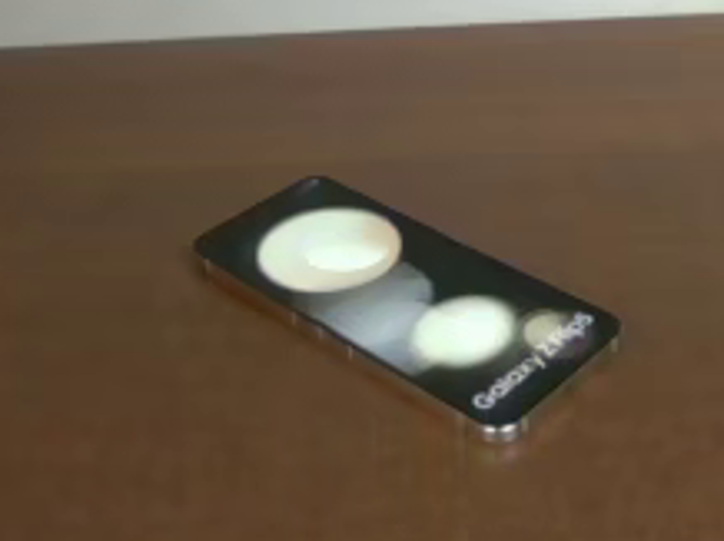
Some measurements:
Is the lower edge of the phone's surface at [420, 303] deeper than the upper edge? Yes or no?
No

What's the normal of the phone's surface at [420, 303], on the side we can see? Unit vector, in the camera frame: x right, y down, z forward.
[-0.11, -0.79, -0.61]

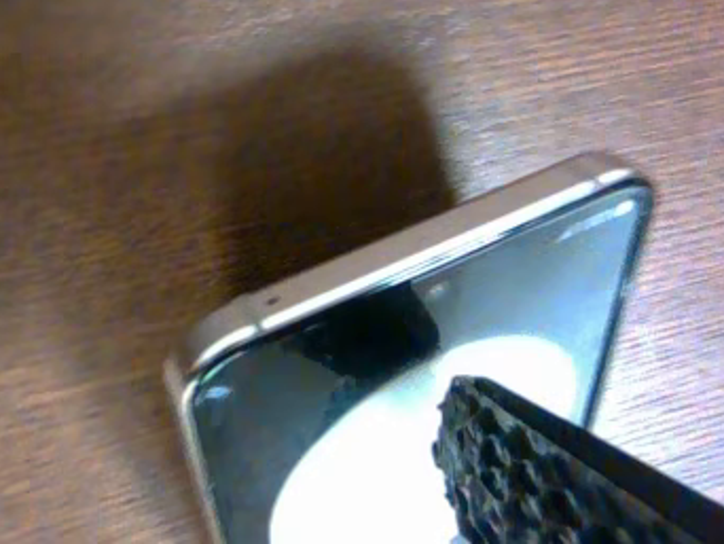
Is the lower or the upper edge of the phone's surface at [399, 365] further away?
Lower

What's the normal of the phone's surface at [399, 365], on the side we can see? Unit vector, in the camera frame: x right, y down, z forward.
[0.48, 0.53, -0.70]

